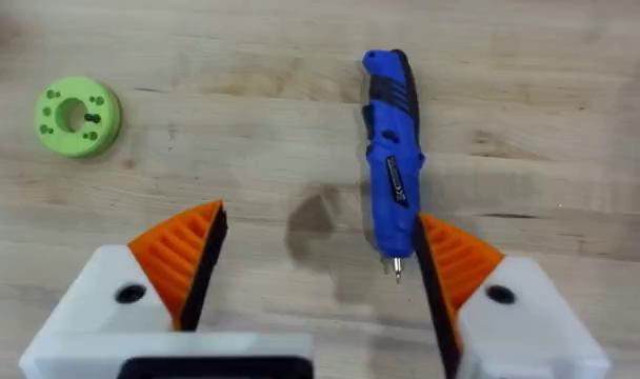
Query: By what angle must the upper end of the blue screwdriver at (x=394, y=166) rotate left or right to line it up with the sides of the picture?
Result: turn it 1 deg right
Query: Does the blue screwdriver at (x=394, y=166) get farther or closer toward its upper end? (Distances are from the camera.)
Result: farther
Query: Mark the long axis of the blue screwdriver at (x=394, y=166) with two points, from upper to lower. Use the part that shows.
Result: (x=391, y=48) and (x=396, y=282)
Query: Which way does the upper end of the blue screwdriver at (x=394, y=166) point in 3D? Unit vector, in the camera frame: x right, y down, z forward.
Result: (0.00, -1.00, 0.08)
